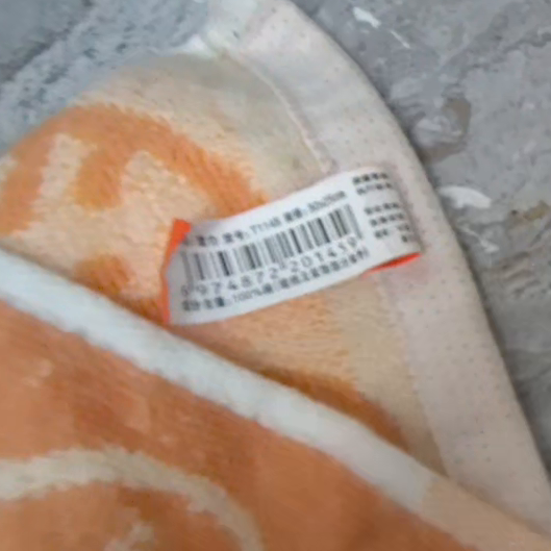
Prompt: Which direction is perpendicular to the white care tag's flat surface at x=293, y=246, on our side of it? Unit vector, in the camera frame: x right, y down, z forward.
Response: [-0.36, -0.25, -0.90]

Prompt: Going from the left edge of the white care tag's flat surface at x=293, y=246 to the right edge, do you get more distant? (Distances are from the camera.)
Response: No.

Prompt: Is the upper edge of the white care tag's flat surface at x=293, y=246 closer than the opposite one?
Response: No.

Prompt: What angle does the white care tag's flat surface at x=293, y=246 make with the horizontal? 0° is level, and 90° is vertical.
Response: 18°.

